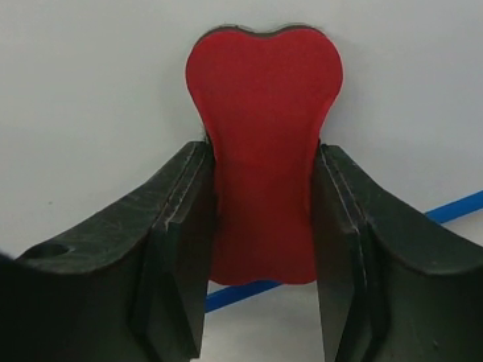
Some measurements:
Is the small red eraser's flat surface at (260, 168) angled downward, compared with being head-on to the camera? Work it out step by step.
Normal (right, down, forward): (0.01, 0.39, -0.92)
Result: yes
